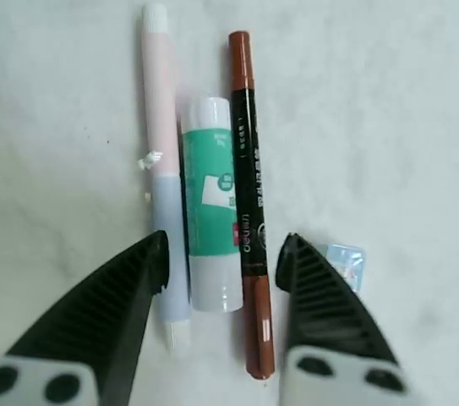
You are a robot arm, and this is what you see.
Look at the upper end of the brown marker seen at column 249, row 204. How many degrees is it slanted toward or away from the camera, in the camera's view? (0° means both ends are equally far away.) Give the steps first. Ends: upper column 238, row 31; lower column 262, row 378
Axis, lower to upper (right, down, forward): [-0.07, -1.00, 0.03]
Result: 1° away
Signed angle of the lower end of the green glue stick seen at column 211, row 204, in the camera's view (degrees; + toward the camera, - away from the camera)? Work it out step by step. Ends: lower column 220, row 312; upper column 202, row 97
Axis, upper to lower (right, down, forward): [0.08, 1.00, 0.01]
Result: -1
